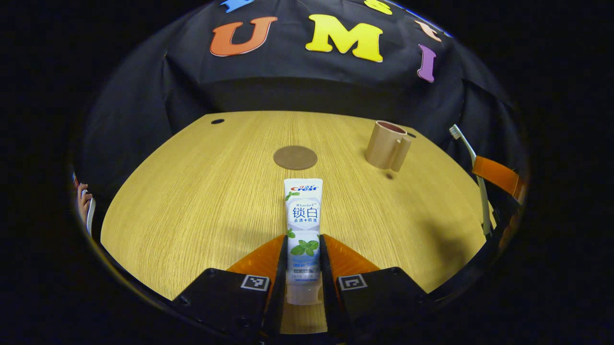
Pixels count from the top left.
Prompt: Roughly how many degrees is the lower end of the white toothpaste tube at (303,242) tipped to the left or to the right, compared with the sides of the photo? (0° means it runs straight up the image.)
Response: 0°

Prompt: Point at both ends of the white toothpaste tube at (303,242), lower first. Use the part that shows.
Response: (303,305) and (303,178)

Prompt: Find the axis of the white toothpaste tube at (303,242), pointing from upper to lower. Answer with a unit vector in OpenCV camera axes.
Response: [0.01, 0.88, -0.47]

